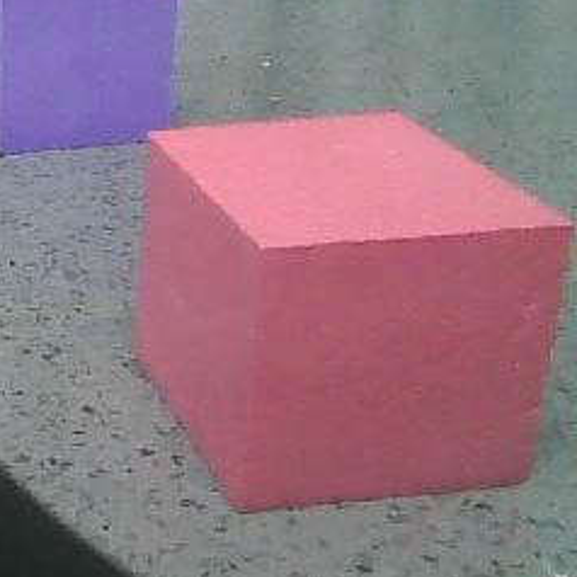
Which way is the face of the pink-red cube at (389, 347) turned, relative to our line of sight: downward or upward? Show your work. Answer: Normal (right, down, forward): x=0.39, y=0.47, z=-0.79
Result: Down.
